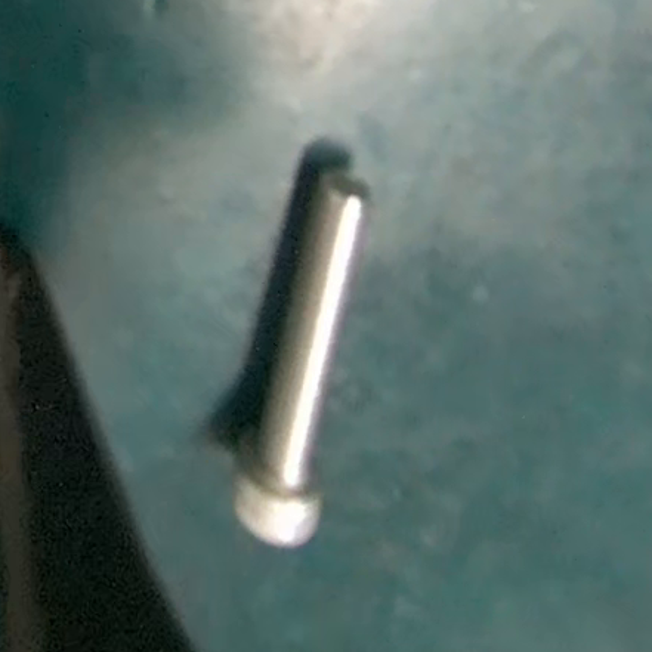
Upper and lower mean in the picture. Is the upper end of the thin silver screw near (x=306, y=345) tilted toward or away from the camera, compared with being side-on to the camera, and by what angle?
39° toward
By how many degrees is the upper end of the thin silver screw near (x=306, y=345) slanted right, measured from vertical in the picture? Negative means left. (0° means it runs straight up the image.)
13
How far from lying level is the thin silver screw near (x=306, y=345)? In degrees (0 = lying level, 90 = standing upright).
5°
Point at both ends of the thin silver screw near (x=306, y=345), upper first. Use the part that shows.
(x=346, y=171) and (x=262, y=539)
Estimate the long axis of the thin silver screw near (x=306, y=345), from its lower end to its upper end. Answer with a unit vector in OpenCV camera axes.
[0.26, -0.75, -0.61]
